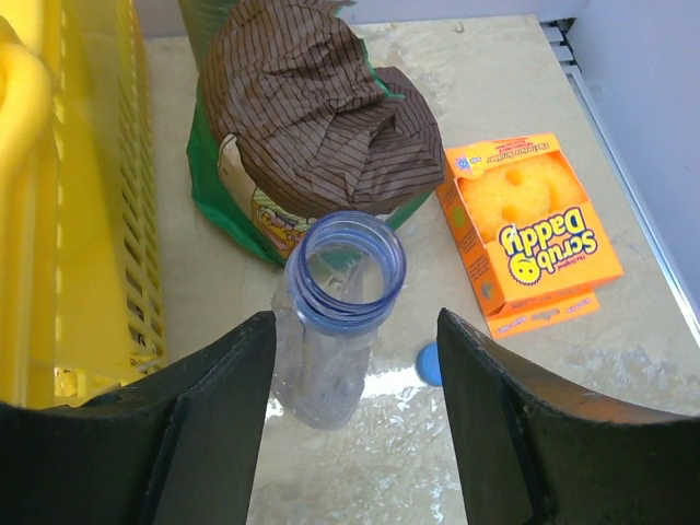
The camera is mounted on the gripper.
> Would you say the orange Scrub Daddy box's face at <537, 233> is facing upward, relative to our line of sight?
Yes.
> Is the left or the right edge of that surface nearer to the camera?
The left edge.
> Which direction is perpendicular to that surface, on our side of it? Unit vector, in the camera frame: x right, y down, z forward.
(0.10, -0.39, -0.92)
